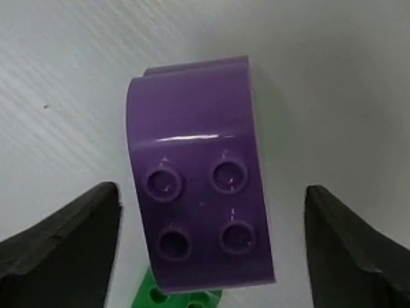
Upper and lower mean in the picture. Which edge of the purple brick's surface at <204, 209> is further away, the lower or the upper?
the lower edge
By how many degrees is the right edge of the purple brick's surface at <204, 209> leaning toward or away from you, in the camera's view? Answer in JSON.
{"direction": "toward", "degrees": 4}
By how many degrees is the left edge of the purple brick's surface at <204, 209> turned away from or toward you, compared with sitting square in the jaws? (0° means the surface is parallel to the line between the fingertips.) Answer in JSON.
{"direction": "away", "degrees": 1}
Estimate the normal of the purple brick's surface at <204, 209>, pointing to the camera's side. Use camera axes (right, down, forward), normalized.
x=-0.07, y=0.34, z=-0.94
